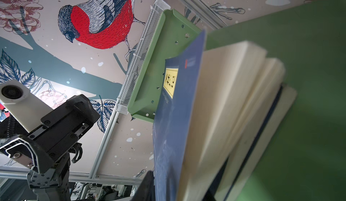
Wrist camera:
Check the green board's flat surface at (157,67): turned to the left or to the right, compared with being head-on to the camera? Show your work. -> Normal (right, down, forward): (0.37, 0.33, -0.87)
Result: Right
